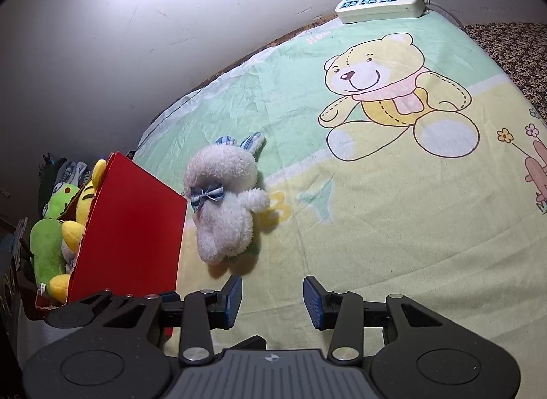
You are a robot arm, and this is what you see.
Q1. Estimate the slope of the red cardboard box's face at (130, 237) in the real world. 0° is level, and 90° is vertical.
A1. 89 degrees

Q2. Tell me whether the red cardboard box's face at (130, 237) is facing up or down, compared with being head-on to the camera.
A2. up

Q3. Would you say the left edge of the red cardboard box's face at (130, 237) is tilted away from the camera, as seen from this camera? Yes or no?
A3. no

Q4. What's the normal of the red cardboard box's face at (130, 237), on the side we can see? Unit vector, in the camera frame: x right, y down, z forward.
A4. x=0.87, y=-0.31, z=-0.40

